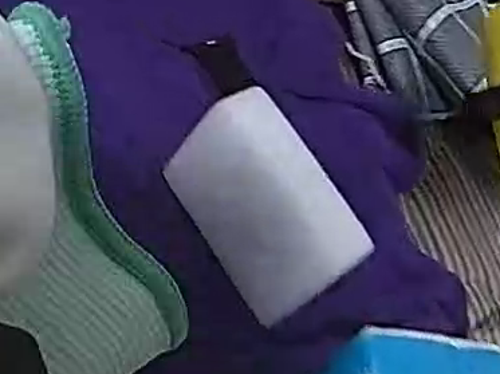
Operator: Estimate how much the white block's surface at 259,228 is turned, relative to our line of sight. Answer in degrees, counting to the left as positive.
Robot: 39
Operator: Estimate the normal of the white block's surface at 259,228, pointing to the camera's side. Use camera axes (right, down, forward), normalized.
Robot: x=-0.60, y=0.33, z=-0.73
